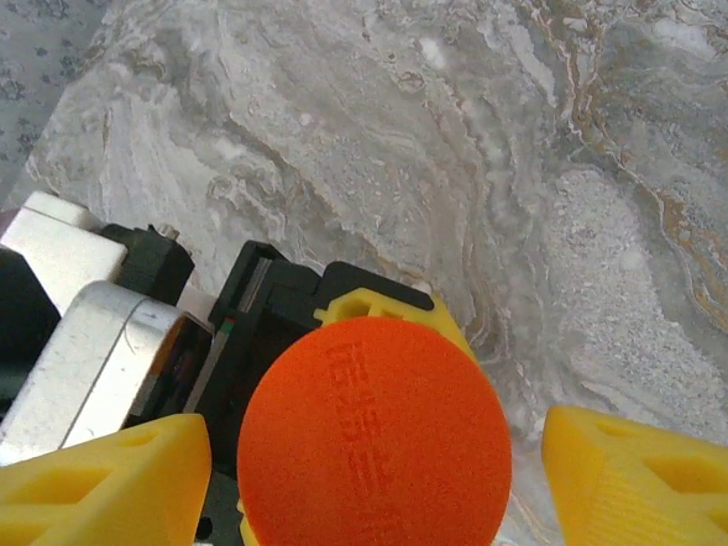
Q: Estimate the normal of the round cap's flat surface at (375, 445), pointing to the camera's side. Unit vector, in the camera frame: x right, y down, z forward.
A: [-0.03, -0.14, -0.99]
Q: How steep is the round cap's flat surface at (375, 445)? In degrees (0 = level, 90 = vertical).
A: 25°.
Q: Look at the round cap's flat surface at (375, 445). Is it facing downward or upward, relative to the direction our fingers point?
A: Up.
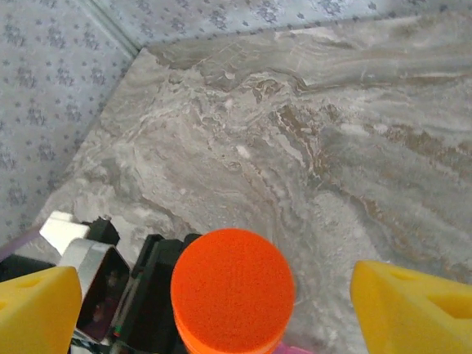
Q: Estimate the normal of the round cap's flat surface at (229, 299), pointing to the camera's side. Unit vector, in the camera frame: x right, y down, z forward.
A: [-0.02, -0.58, -0.81]
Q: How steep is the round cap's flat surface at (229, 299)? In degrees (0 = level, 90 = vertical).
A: 25°.
